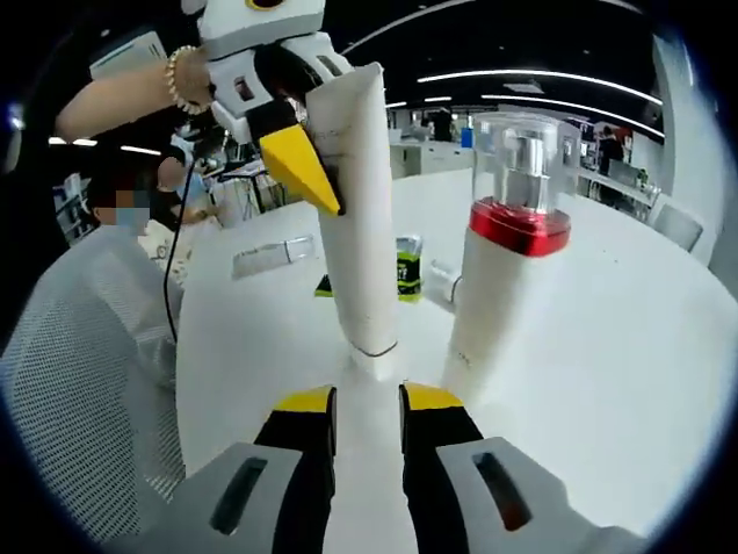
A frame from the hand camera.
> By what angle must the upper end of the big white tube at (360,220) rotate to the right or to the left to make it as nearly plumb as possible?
turn it 1° left
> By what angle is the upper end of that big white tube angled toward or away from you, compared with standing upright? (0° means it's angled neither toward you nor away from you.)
2° away
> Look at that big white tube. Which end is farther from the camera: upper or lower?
lower
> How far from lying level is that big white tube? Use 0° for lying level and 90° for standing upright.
88°
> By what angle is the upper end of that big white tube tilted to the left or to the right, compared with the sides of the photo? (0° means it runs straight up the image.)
6° left
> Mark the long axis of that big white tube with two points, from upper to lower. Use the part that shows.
(345,66) and (375,378)
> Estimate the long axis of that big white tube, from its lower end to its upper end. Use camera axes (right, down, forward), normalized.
[-0.08, -0.86, -0.51]
